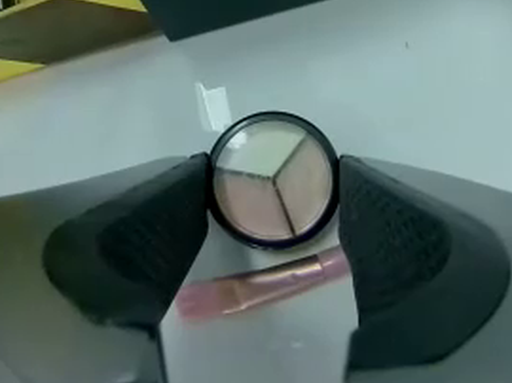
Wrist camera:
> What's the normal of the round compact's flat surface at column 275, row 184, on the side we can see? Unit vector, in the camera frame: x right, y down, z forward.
(-0.08, 0.17, -0.98)
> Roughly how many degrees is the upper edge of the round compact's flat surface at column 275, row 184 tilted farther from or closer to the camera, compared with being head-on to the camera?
9 degrees closer
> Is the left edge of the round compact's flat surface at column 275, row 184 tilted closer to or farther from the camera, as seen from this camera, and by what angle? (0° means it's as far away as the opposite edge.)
1 degree farther
